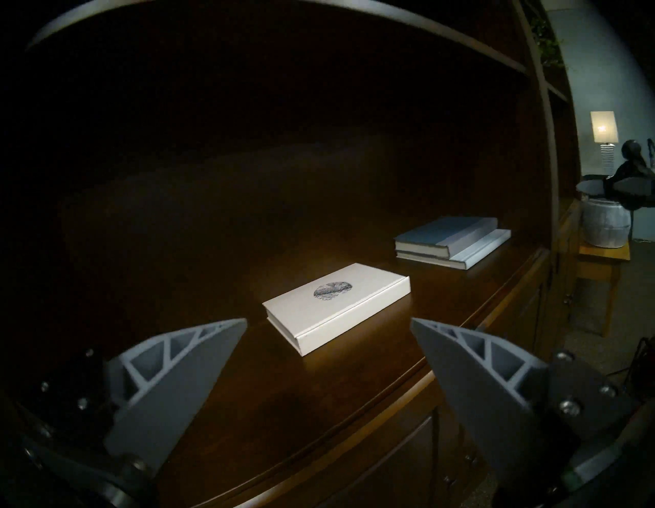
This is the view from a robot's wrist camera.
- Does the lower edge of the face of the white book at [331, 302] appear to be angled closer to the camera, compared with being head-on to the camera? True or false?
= true
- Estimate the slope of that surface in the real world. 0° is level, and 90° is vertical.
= 2 degrees
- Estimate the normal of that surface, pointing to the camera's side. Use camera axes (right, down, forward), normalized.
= (-0.23, -0.93, -0.27)
